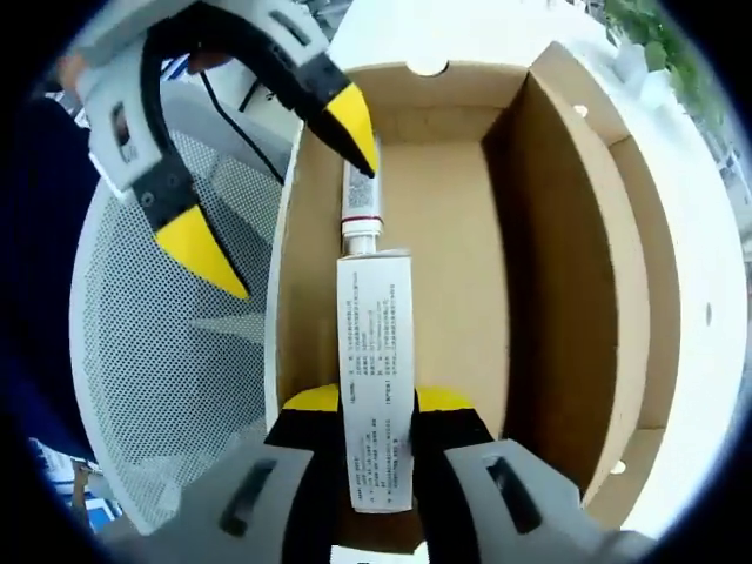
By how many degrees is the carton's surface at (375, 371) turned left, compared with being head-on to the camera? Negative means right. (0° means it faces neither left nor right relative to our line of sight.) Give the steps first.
Normal (right, down, forward): x=-0.11, y=-0.12, z=-0.99
Result: 7
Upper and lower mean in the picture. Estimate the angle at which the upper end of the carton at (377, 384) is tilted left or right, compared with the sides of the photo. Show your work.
Ends: upper (374, 251); lower (381, 513)
Result: 2 degrees left.
